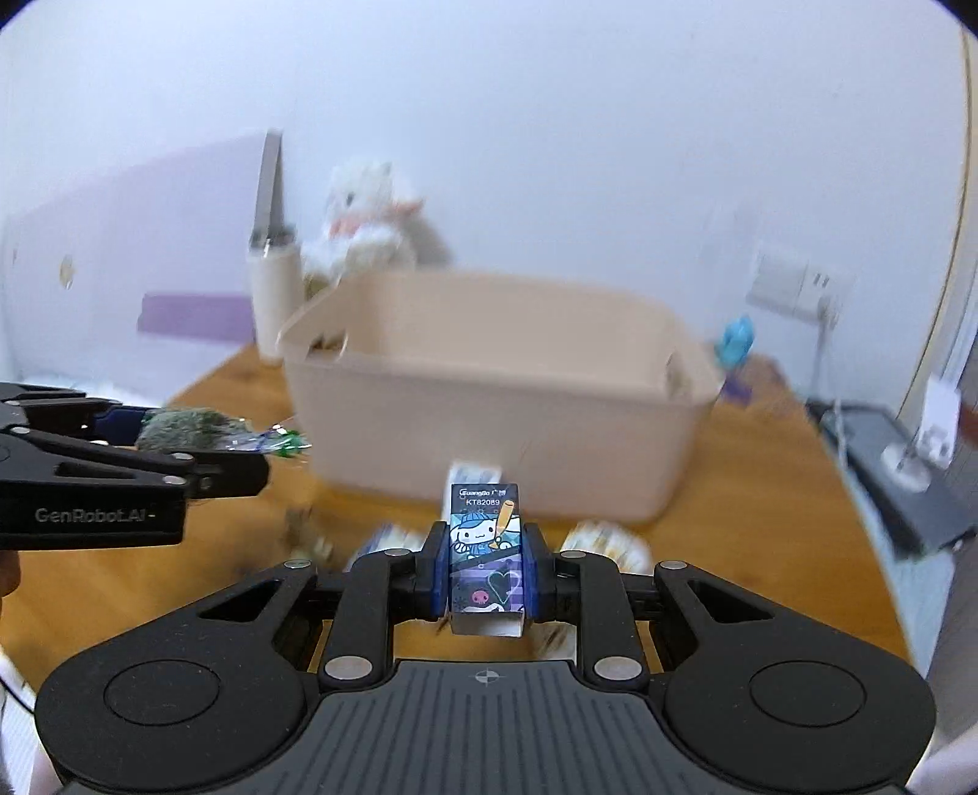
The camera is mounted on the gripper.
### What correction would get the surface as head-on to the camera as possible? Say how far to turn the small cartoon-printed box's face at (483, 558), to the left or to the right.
turn it right by 6°

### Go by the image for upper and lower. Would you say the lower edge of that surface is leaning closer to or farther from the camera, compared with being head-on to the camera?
closer

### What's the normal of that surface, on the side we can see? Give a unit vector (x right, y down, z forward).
[-0.08, -0.73, -0.67]

